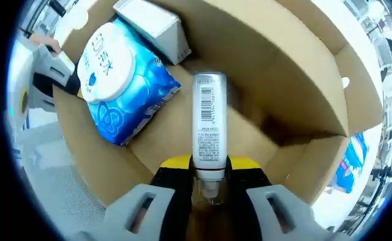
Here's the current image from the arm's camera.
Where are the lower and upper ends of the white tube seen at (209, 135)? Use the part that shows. (210, 197) and (208, 72)
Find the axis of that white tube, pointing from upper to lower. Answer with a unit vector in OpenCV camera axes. x=0.01, y=1.00, z=0.06
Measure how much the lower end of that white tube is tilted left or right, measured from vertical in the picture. Right by 1 degree.
